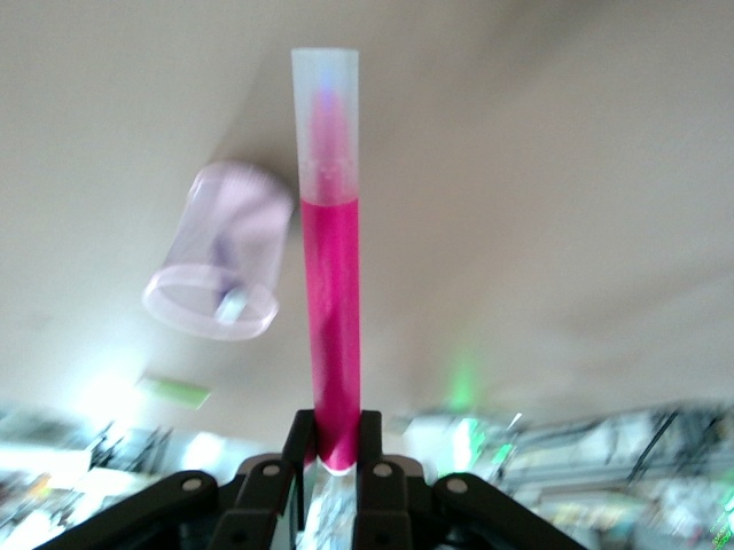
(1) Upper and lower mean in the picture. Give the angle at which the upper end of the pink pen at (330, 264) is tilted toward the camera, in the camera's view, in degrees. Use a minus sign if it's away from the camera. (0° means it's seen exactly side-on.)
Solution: 28
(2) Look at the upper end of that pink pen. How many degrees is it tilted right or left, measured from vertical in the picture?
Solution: 2 deg left
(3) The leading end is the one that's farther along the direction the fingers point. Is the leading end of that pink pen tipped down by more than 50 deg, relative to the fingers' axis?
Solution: yep
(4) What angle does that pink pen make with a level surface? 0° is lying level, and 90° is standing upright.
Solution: 33 deg
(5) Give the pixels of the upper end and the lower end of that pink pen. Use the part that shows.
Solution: (322, 48) and (339, 473)
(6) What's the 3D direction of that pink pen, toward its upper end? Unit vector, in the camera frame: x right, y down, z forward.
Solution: [0.00, -0.91, -0.40]
